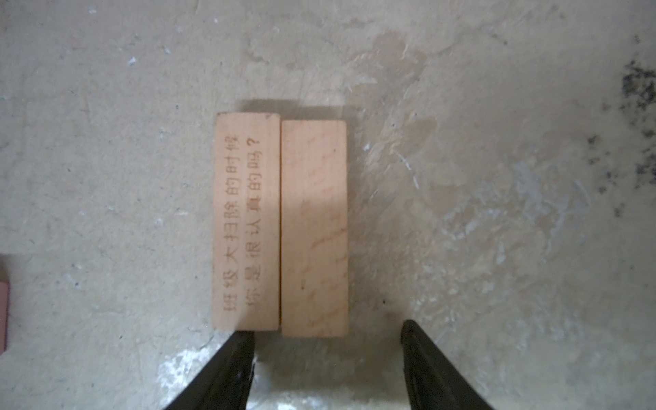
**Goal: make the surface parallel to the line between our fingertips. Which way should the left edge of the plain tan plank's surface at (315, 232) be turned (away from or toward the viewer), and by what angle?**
0°.

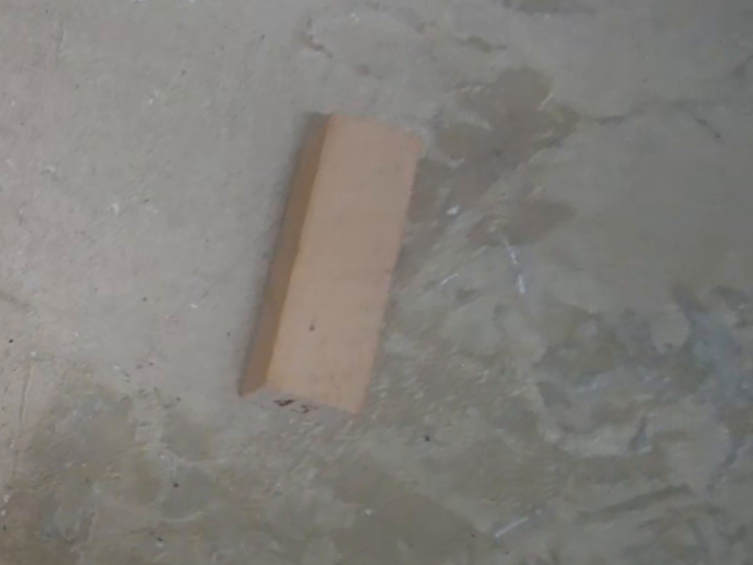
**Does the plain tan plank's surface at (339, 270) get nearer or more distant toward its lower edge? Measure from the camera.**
Nearer.

